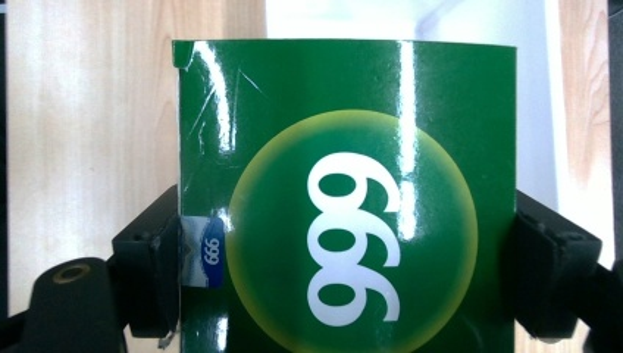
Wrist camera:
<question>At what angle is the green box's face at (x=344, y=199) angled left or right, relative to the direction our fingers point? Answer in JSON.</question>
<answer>{"direction": "none", "degrees": 0}</answer>
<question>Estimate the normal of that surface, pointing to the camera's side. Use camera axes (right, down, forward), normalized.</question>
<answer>x=0.01, y=0.04, z=-1.00</answer>
